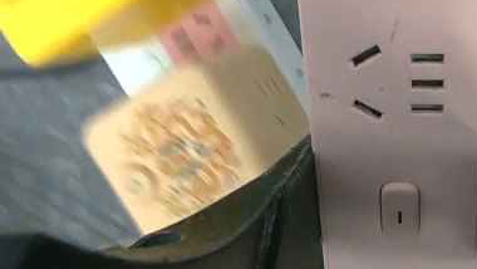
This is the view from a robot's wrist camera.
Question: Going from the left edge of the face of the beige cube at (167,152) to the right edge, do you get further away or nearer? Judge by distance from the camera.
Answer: Nearer.

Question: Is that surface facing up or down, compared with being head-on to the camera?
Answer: Down.

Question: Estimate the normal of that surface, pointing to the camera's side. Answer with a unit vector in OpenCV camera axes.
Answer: x=-0.42, y=0.29, z=-0.86

